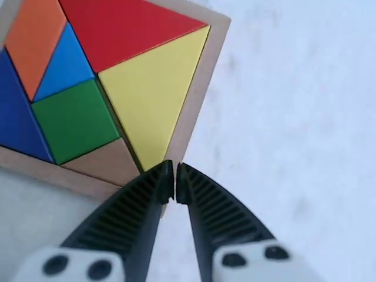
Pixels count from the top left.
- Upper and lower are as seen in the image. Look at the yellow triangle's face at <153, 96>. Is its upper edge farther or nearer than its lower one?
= farther
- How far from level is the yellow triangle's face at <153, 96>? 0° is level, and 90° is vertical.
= 5 deg
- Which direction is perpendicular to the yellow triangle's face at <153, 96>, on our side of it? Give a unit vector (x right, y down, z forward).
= [0.09, -0.08, -0.99]
